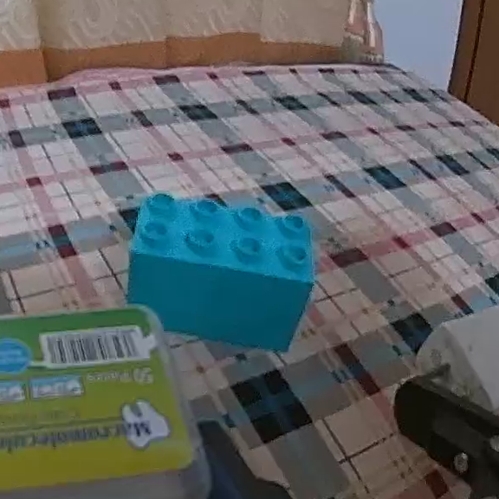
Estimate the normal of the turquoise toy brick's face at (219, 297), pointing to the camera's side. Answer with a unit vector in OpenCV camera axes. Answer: (-0.01, 0.63, -0.77)
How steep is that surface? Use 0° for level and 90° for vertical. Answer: 88°
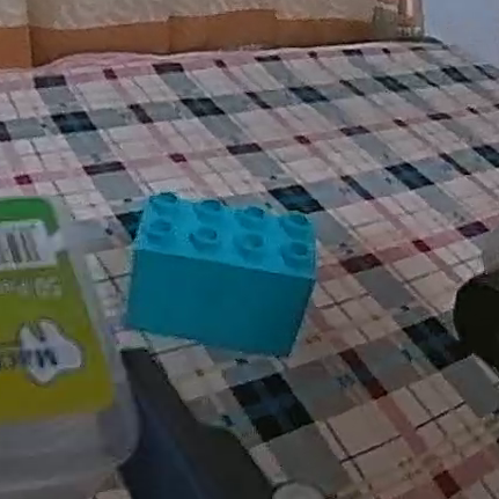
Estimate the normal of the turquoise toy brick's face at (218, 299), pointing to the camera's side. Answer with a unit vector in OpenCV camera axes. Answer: (-0.03, 0.59, -0.81)
